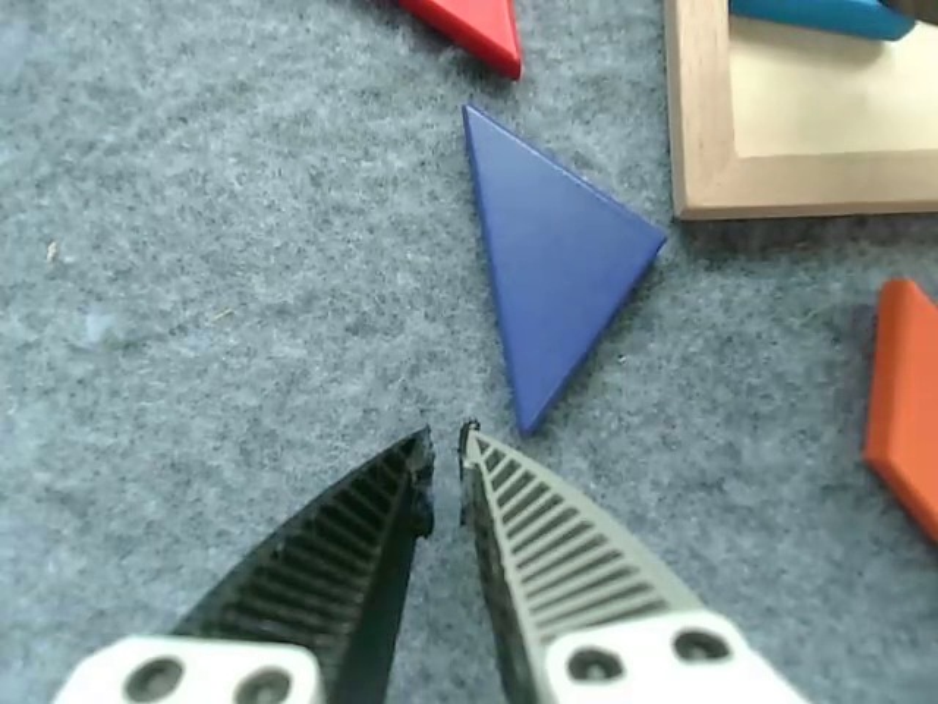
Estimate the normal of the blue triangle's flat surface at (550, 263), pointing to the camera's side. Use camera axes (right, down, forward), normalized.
x=-0.06, y=-0.04, z=-1.00
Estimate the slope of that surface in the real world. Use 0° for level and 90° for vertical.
1°.
